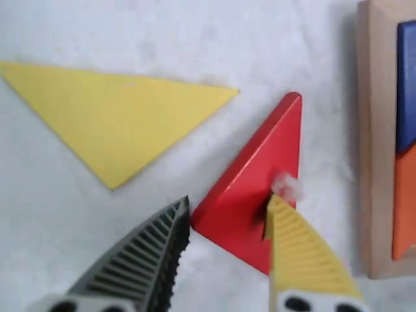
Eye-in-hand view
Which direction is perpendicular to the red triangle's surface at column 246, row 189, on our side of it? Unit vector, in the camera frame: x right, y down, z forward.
(0.20, 0.33, -0.92)

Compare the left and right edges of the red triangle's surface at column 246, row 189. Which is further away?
The right edge.

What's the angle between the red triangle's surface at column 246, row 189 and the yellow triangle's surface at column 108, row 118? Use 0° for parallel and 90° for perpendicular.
12 degrees.

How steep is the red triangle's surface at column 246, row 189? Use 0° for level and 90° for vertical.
12 degrees.

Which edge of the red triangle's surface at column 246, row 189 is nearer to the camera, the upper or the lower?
The upper edge.

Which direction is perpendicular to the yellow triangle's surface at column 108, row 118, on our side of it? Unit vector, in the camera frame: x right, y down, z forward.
(0.01, 0.28, -0.96)

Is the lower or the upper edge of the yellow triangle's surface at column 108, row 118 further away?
The lower edge.

